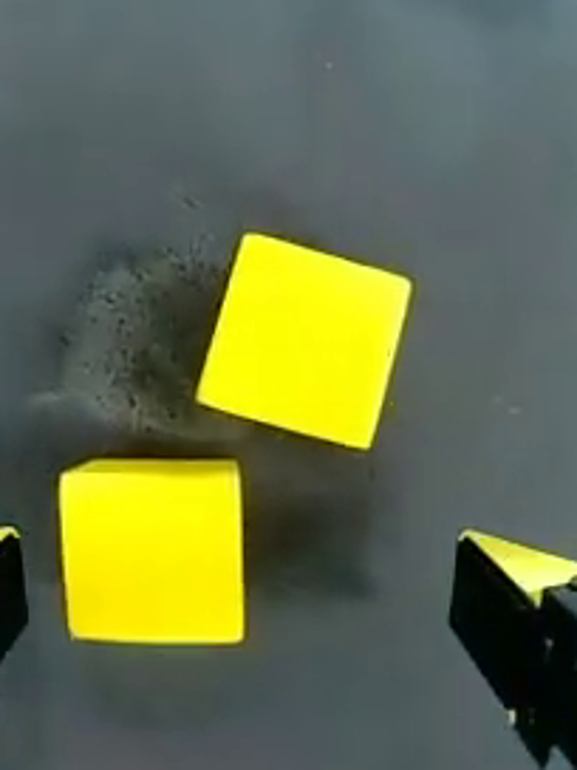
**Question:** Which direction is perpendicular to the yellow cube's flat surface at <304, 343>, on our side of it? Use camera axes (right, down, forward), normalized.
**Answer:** [0.10, -0.01, -0.99]

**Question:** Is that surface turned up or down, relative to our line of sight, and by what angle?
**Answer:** up by 5 degrees

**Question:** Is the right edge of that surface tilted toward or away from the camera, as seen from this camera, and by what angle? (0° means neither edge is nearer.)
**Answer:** away by 7 degrees

